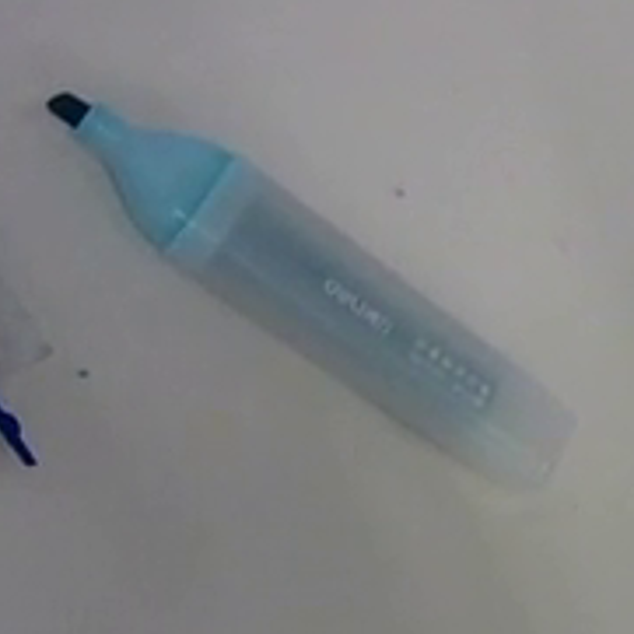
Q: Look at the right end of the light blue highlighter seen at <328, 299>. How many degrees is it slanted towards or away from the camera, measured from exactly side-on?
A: away from the camera by 12°
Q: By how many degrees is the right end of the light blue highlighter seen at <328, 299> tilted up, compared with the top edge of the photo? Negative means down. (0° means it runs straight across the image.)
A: -35
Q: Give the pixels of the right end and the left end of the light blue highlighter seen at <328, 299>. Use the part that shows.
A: <557, 461> and <51, 102>
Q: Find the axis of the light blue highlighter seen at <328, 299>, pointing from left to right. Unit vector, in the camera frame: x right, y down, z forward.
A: (0.80, 0.57, 0.20)
